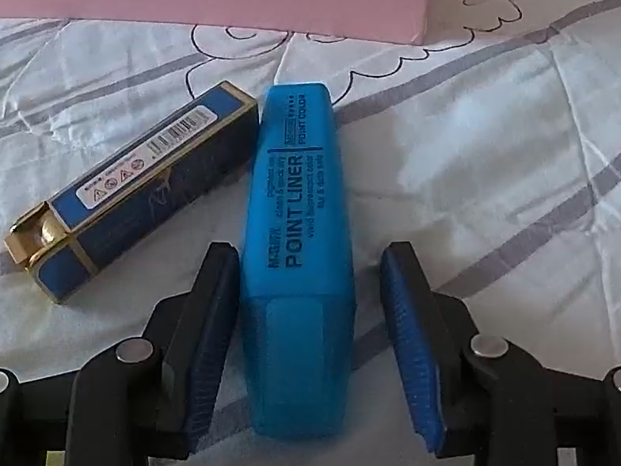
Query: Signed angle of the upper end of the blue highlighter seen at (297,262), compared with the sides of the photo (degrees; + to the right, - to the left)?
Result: 0
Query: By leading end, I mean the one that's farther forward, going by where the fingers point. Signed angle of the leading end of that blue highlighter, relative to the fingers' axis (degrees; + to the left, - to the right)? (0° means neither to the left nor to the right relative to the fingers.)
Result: 1
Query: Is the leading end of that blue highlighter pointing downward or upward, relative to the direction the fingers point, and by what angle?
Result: Up by 28 degrees.
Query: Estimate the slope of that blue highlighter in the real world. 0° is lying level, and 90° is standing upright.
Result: 2 degrees.
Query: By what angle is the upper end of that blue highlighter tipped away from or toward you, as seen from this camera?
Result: Away by 37 degrees.
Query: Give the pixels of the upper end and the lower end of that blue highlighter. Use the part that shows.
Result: (297,82) and (298,440)
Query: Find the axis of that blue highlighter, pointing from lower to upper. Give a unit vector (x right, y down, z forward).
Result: x=-0.02, y=-0.81, z=0.58
